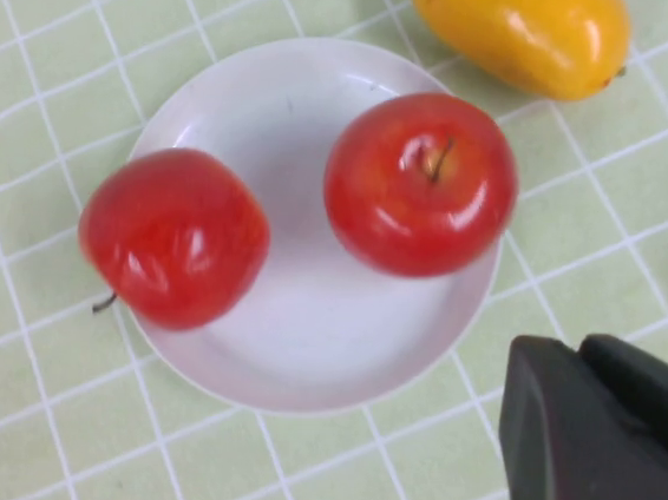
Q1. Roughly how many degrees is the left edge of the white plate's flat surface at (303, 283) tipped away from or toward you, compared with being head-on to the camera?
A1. Away by 8 degrees.

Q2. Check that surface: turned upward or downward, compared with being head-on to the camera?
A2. Up.

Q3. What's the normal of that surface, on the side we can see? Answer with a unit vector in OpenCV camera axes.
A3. [-0.09, -0.26, -0.96]

